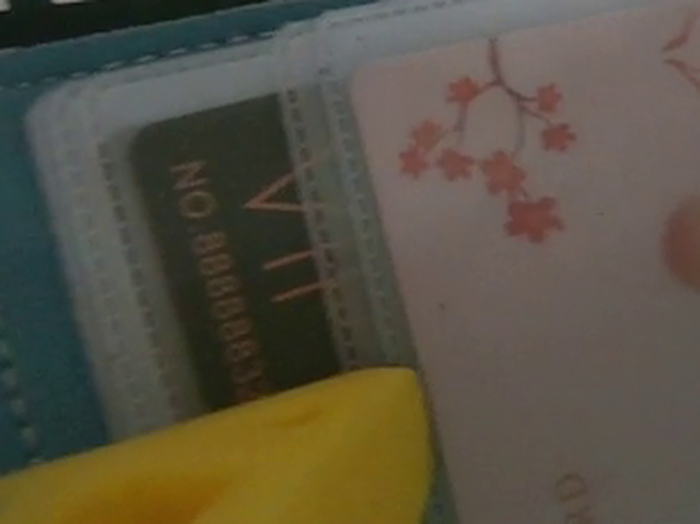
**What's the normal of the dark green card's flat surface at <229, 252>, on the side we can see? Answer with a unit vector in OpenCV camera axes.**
[-0.13, 0.11, -0.99]

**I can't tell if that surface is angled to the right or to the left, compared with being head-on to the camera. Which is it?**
left

